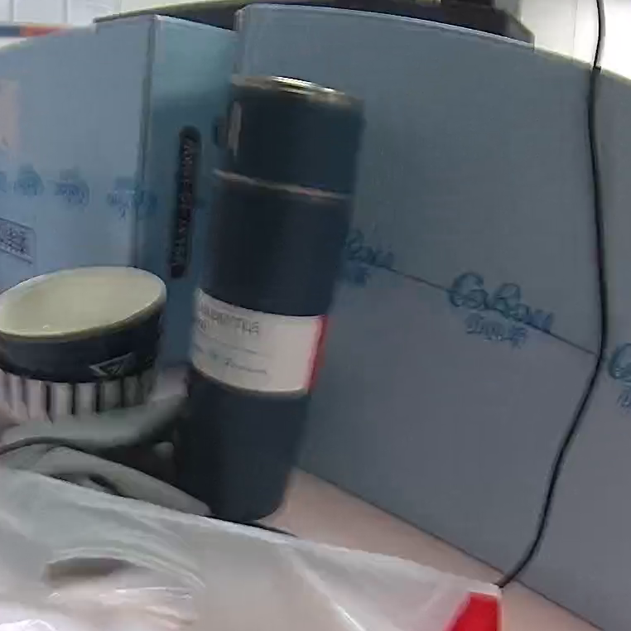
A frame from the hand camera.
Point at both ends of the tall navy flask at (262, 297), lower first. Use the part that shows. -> (220, 518) and (296, 79)
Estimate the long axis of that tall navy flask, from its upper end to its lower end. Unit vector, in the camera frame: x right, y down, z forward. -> (-0.21, 0.94, 0.27)
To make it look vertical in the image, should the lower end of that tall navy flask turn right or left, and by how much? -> Turn it right by 10 degrees
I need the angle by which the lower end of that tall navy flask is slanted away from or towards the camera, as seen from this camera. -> Away from the camera by 18 degrees
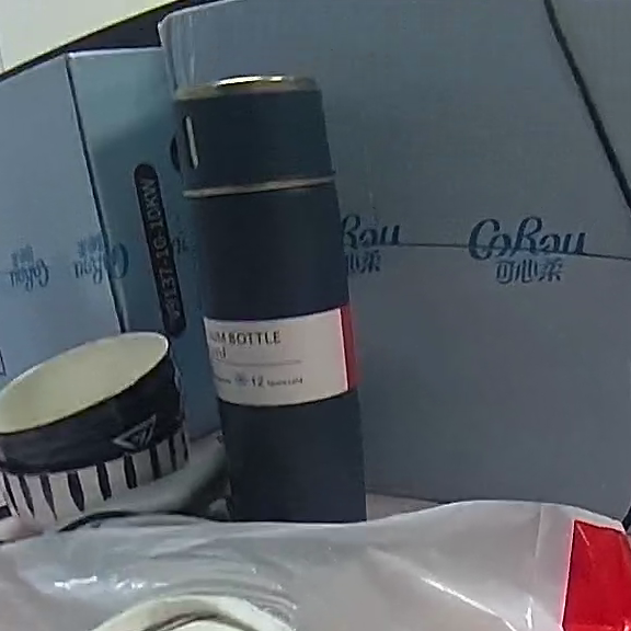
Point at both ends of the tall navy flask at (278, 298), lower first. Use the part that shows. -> (307, 524) and (243, 77)
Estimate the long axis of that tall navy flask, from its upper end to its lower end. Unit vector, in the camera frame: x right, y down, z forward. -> (0.10, 0.97, 0.20)
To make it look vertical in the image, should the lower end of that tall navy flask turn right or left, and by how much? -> Turn it left by 8 degrees
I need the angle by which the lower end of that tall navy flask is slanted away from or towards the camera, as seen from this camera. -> Away from the camera by 11 degrees
